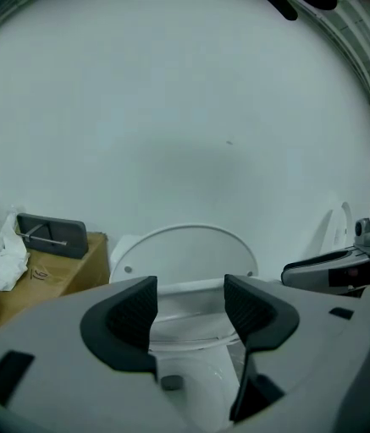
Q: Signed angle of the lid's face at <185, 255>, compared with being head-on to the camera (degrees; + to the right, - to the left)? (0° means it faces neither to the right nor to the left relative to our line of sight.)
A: 9
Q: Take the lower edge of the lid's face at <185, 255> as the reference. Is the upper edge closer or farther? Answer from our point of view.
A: Closer.
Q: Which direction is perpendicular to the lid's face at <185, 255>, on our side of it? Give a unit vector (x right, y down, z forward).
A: [0.13, 0.20, -0.97]
